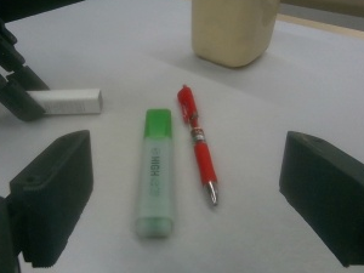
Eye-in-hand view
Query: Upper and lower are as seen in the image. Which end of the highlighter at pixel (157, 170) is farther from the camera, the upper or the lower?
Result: Upper.
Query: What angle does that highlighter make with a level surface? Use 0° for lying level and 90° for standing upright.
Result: 1 degree.
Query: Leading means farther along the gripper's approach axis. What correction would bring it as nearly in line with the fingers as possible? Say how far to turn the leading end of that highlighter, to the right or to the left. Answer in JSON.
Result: {"turn": "none", "degrees": 0}
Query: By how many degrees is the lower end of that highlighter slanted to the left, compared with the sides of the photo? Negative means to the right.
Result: 2
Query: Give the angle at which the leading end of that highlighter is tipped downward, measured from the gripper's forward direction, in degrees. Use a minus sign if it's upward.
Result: -22
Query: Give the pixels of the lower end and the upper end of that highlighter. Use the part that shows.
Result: (155, 237) and (158, 108)
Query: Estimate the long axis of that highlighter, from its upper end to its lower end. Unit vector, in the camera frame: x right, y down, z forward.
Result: (0.05, 0.67, -0.74)
